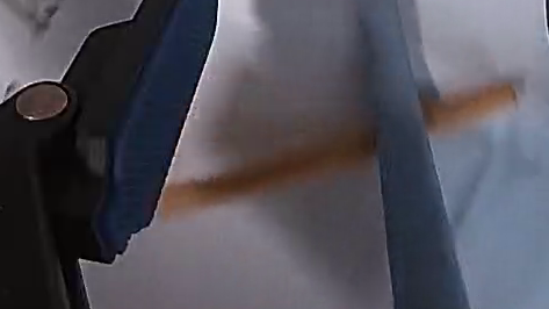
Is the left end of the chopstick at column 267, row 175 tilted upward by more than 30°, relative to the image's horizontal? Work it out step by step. Ends: left column 155, row 206; right column 378, row 137
Result: no
